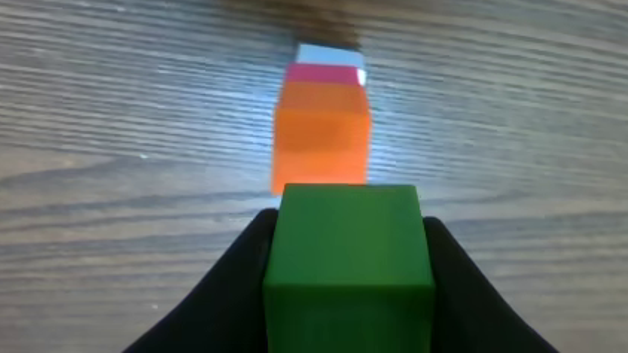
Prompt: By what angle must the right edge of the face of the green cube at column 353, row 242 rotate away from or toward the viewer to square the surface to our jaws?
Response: turn it toward the viewer by 1 degree

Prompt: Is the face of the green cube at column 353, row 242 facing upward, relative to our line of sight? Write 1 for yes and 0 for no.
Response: 1

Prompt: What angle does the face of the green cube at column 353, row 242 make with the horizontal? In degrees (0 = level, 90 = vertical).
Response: 77 degrees

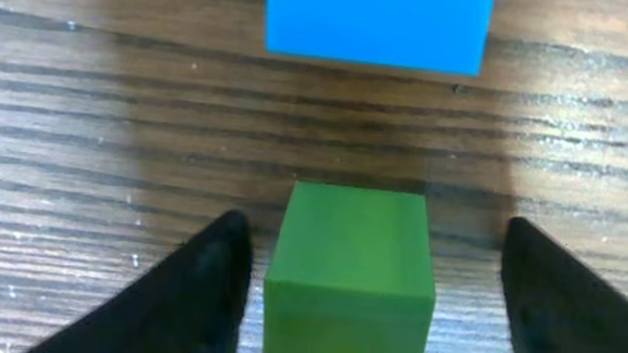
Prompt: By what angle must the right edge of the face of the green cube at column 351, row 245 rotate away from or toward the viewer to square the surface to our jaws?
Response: turn it toward the viewer by 6 degrees

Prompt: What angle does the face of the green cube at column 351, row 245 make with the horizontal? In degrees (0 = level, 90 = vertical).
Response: 90 degrees

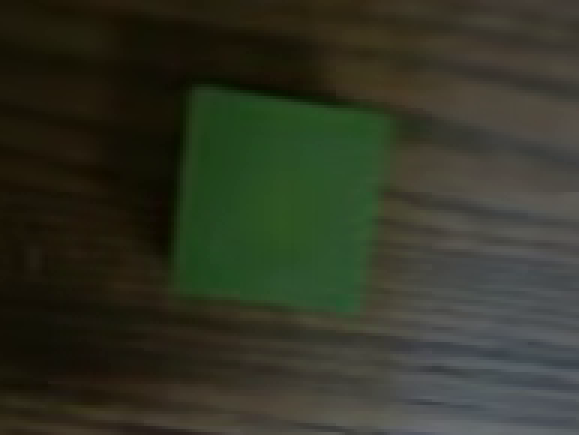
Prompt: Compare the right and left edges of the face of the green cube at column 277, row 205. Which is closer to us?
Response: left

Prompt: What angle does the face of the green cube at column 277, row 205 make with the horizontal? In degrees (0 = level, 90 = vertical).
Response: 1 degree

